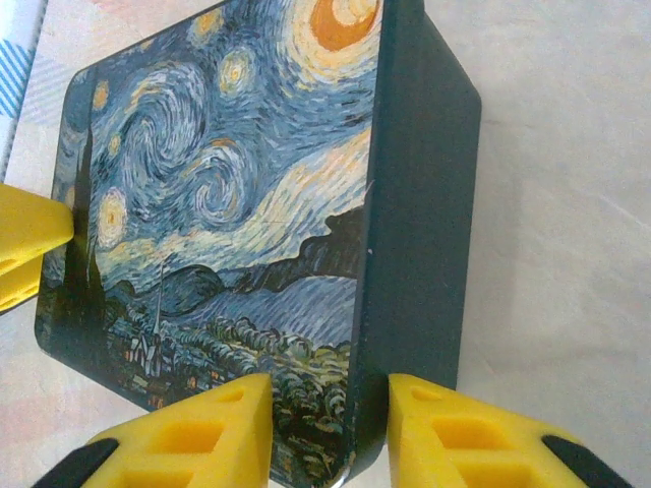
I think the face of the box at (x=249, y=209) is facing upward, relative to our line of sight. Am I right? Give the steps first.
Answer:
Normal (right, down, forward): [-0.59, -0.09, -0.81]
Result: Yes
